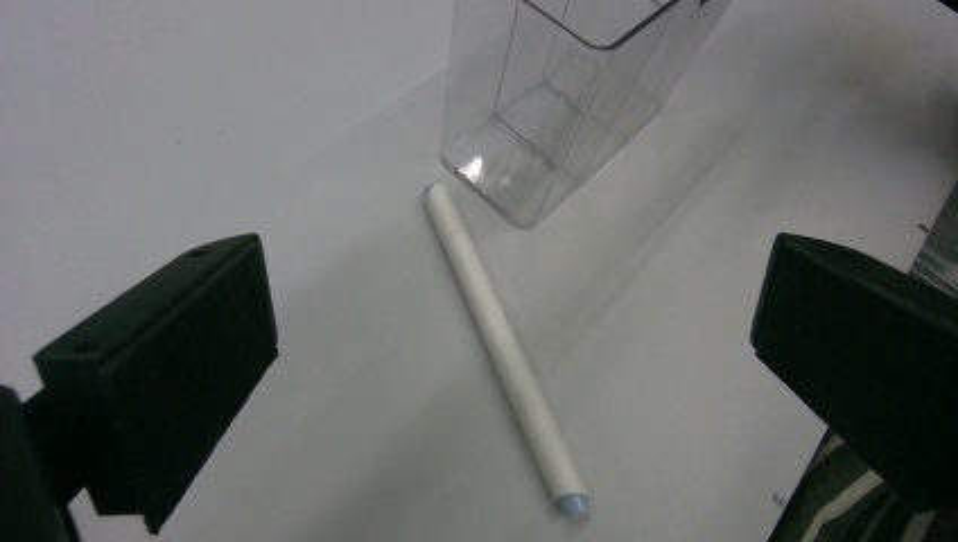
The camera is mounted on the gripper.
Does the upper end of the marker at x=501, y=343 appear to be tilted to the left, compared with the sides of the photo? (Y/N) Y
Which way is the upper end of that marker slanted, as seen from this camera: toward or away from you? Away.
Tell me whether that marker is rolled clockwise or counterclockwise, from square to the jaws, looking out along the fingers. CCW.
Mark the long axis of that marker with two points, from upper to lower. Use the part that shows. x=429, y=186 and x=580, y=517
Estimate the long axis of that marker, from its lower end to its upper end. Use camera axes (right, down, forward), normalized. x=-0.39, y=-0.84, z=0.36
